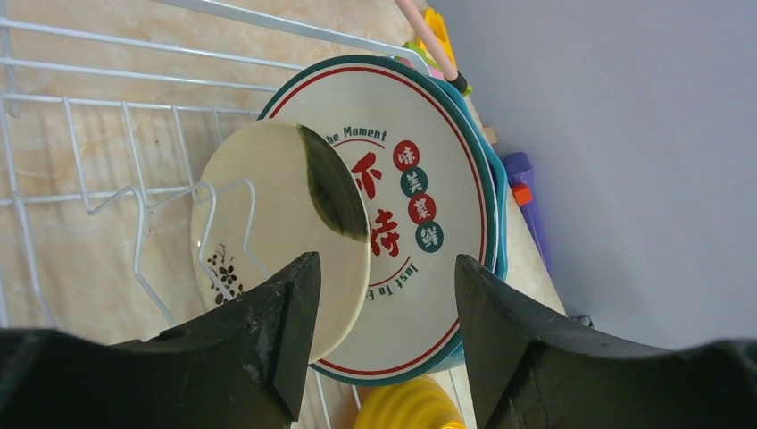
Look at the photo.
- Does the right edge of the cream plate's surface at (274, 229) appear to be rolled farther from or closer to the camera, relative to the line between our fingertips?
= closer
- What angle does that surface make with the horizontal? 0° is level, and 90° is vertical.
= 72 deg
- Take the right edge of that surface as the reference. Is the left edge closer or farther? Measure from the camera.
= farther
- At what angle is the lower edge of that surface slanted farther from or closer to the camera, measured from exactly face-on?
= 4 deg farther
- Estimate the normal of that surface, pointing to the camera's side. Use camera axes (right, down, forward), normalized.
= (-0.49, 0.02, -0.87)
